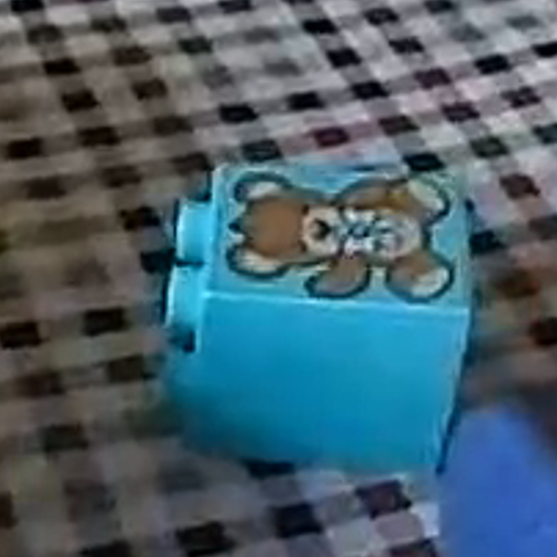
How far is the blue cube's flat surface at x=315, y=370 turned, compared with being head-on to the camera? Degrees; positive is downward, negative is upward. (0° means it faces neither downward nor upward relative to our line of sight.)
41
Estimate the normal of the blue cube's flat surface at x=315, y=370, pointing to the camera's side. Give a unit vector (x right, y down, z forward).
[-0.05, 0.61, -0.79]
